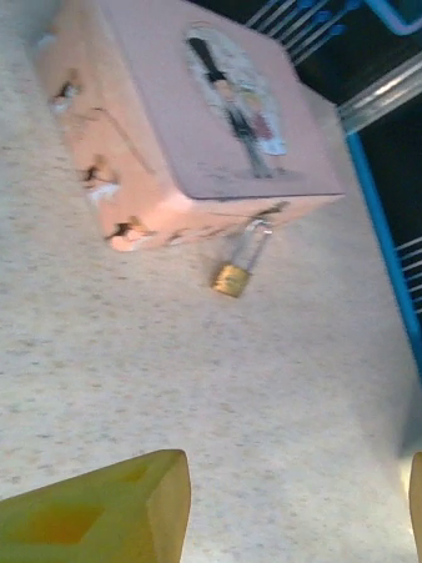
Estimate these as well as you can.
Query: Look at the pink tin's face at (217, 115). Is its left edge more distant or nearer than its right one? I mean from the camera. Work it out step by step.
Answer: Normal (right, down, forward): [0.66, -0.35, -0.66]
Result: Nearer
